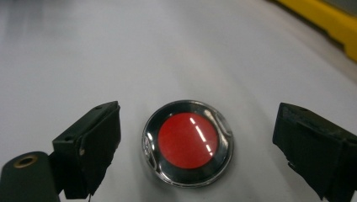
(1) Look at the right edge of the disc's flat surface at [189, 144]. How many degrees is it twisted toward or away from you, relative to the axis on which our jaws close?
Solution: 2 degrees toward
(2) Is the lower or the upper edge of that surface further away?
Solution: upper
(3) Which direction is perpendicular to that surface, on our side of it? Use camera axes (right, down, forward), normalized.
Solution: (-0.02, -0.55, -0.83)
